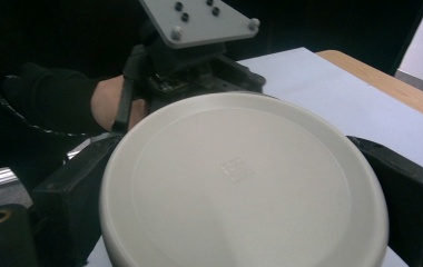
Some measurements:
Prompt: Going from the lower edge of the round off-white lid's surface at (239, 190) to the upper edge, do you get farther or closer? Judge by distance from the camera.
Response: farther

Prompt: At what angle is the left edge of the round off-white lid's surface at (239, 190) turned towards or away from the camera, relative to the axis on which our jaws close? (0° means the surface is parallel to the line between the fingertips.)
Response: 0°

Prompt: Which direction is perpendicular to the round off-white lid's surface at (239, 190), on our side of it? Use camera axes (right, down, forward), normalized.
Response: (0.02, -0.67, -0.75)

